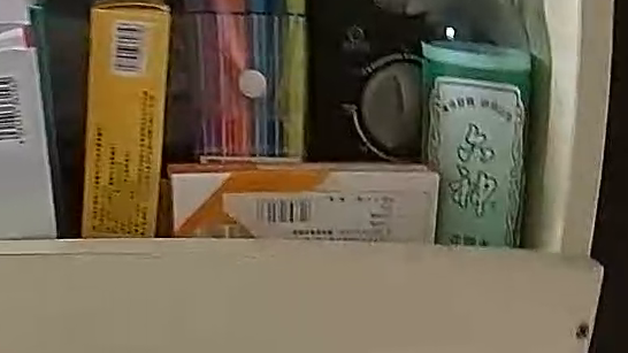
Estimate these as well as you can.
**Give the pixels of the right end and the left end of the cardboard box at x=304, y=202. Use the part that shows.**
x=437, y=208 and x=171, y=200

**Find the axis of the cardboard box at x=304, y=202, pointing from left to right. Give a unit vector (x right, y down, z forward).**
(0.97, 0.01, 0.26)

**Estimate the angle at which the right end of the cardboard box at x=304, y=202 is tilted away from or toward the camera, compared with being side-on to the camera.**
away from the camera by 15°

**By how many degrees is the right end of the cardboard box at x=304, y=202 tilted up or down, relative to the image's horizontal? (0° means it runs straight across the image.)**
down by 2°

